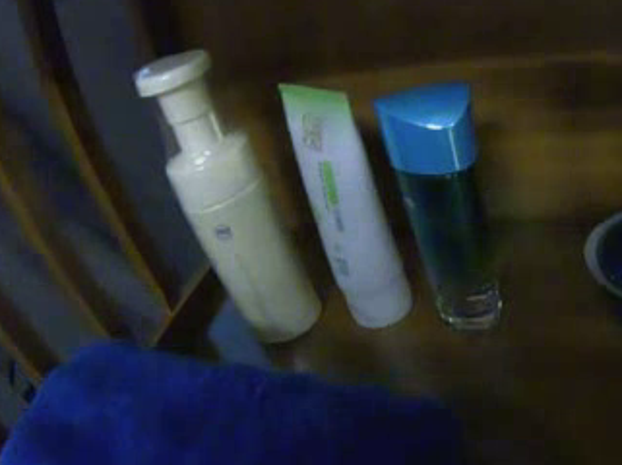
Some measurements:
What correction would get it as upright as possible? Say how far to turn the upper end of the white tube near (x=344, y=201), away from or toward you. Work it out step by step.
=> Ends: upper (x=307, y=76); lower (x=391, y=326)
Axis, lower to upper (right, down, forward): [-0.32, -0.83, -0.45]
Up: [-0.33, -0.80, -0.50]
Result: Turn it 3° toward me
